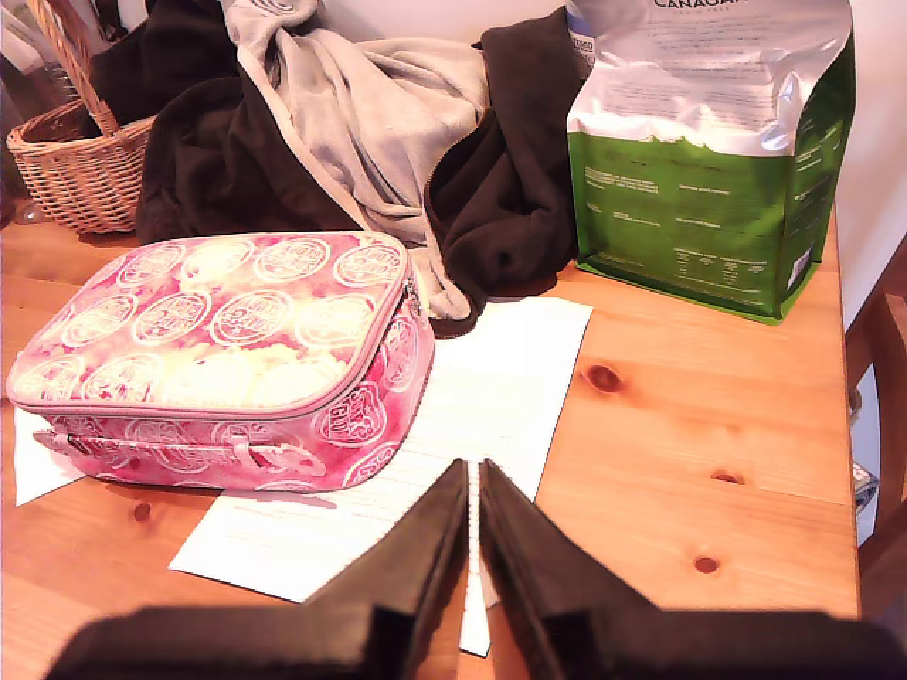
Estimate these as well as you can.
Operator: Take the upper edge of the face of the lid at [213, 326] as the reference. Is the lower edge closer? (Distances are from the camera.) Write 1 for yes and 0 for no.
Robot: 1
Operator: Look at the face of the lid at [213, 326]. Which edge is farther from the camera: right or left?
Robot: the left edge
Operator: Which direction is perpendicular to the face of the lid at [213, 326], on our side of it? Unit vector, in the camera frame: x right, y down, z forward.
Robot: [-0.19, -0.73, -0.65]
